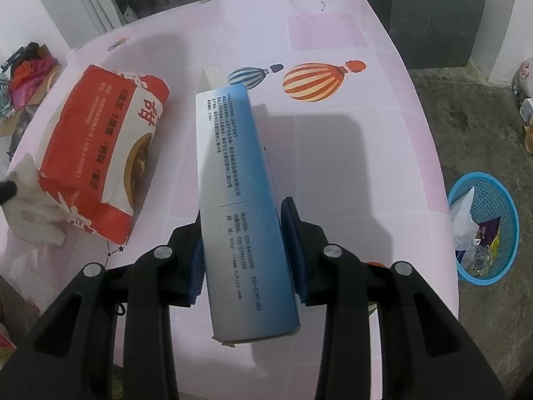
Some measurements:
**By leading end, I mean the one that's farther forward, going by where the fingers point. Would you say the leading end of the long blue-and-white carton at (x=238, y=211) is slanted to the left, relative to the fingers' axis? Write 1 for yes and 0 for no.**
1

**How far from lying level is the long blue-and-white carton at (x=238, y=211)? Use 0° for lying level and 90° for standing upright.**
2 degrees

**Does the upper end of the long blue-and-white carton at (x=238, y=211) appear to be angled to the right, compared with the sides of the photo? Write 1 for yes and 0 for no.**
0

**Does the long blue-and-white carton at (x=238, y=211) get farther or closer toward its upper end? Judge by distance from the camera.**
farther

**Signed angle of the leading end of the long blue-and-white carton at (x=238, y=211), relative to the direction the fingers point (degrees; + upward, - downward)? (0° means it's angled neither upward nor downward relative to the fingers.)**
37

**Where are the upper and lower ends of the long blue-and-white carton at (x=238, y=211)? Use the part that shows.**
(x=219, y=79) and (x=260, y=341)

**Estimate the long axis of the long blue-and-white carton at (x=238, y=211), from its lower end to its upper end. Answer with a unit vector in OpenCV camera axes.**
(-0.20, -0.88, 0.42)

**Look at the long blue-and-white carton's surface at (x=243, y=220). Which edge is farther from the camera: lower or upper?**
the upper edge

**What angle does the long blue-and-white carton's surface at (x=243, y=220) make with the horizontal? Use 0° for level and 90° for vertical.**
3 degrees

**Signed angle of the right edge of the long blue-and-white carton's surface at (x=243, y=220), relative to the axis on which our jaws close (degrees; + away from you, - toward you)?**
-10

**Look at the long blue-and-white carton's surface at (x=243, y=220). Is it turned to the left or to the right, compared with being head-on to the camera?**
left

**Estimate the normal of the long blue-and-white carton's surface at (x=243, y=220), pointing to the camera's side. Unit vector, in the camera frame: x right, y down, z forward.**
(-0.09, -0.41, -0.91)

